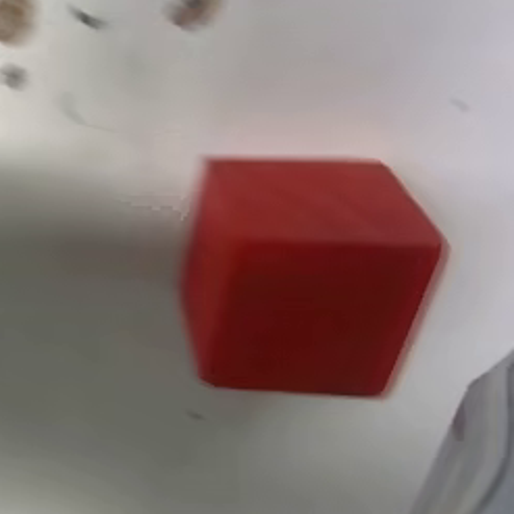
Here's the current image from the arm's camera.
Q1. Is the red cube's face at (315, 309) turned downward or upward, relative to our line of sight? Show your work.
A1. Normal (right, down, forward): x=0.19, y=0.53, z=-0.82
Result: Downward

